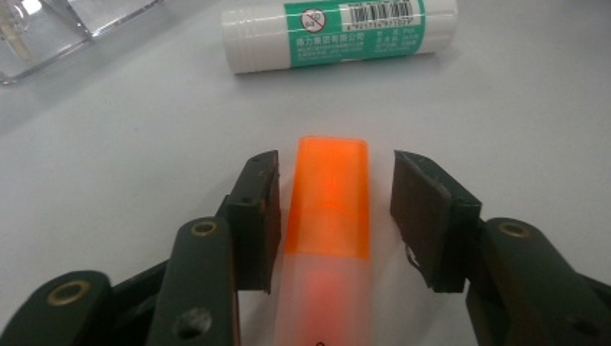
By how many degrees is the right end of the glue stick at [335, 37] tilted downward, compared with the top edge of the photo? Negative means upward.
-4

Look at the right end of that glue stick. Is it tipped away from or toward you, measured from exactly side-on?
away from me

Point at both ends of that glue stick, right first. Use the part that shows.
[455, 30] and [224, 44]

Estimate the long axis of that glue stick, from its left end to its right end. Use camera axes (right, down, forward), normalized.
(0.99, -0.10, 0.08)

